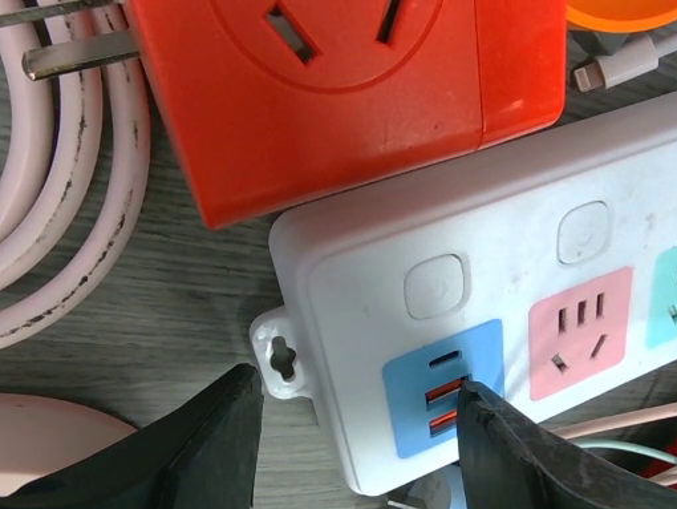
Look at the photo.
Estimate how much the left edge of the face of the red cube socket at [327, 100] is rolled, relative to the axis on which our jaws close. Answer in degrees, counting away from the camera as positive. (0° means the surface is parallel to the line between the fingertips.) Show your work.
Normal (right, down, forward): (0.32, 0.39, -0.86)
Line between the fingertips: (1.00, 0.00, -0.05)
Result: -21

